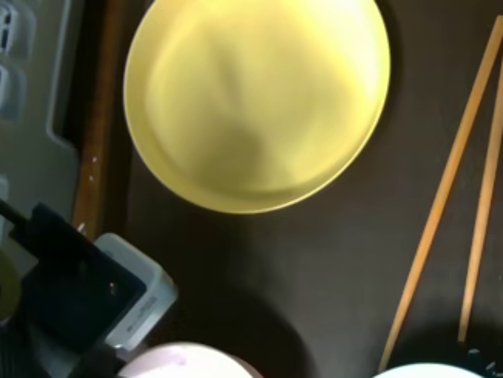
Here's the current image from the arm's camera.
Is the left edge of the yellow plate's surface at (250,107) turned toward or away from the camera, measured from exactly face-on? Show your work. Normal (right, down, forward): (-0.34, -0.21, -0.92)
Result: Away.
